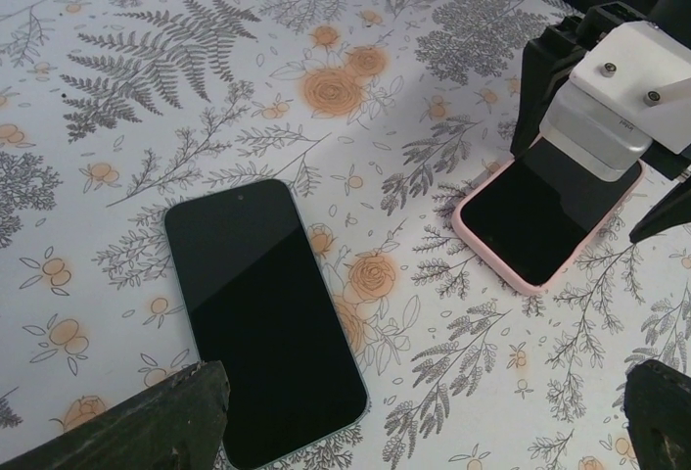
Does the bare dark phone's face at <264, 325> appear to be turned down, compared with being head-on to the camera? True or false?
False
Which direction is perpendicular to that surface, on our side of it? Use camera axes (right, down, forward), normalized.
[0.03, -0.40, -0.92]
